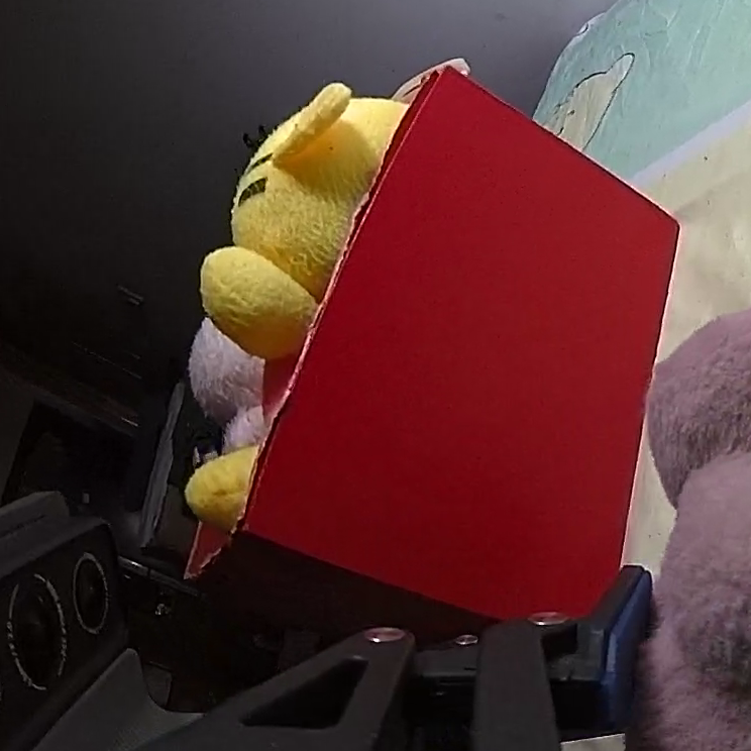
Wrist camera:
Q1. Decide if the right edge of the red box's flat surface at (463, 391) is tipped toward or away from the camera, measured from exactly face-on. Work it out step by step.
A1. Normal (right, down, forward): x=0.33, y=-0.28, z=-0.90
Result: away

